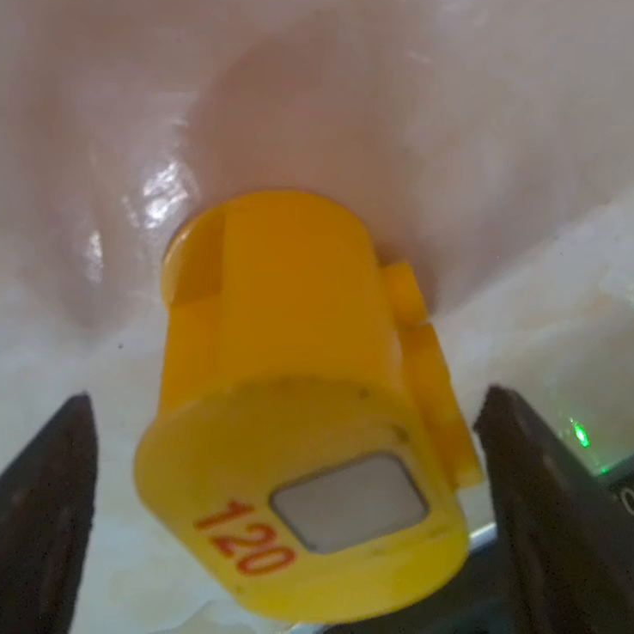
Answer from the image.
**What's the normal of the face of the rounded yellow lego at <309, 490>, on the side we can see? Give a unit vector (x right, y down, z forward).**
(0.10, 0.72, -0.69)

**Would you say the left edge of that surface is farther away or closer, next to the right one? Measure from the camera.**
closer

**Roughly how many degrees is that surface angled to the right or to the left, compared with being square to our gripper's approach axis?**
3 degrees right

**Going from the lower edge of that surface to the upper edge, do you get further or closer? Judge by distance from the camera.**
closer

